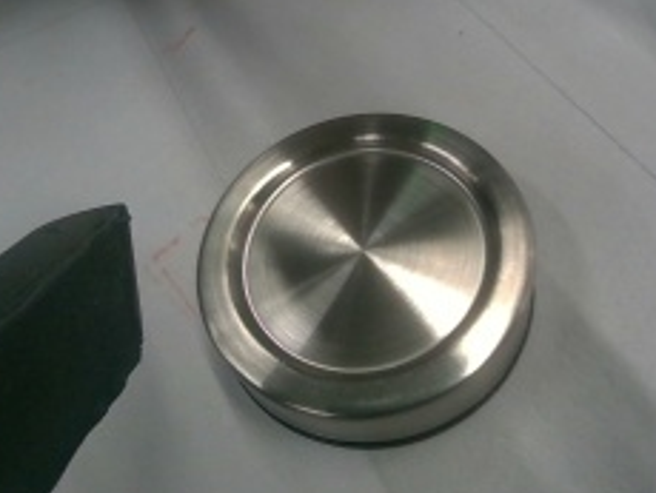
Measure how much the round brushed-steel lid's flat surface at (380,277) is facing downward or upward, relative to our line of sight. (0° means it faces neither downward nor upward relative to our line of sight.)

up by 25°

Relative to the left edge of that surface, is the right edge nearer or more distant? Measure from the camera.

nearer

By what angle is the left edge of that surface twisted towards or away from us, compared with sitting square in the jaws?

away by 8°

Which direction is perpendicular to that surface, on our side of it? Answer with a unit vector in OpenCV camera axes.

x=-0.20, y=-0.46, z=-0.86

